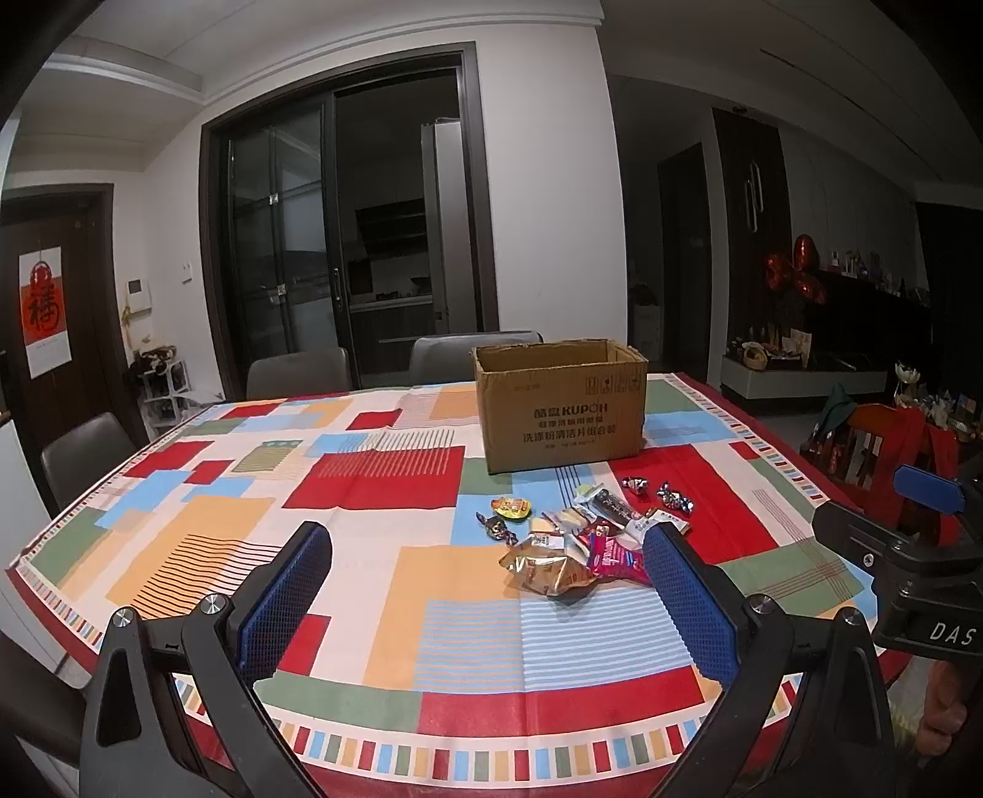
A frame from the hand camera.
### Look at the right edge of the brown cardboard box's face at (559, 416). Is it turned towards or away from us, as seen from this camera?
Away from us

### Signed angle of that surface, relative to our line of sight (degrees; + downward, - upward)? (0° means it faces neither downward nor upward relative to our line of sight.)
25

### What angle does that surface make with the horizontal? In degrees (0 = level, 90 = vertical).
87°

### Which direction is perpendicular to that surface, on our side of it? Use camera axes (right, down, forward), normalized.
[0.09, 0.37, -0.93]

